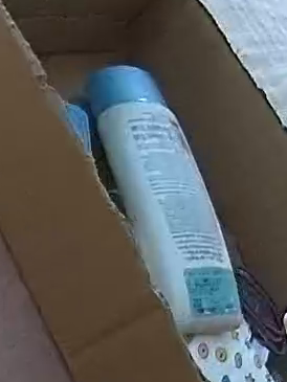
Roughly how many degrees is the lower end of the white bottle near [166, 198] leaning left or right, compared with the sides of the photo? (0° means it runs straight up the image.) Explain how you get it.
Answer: Ends: lower [211, 335]; upper [113, 63]
Result: Right by 20 degrees
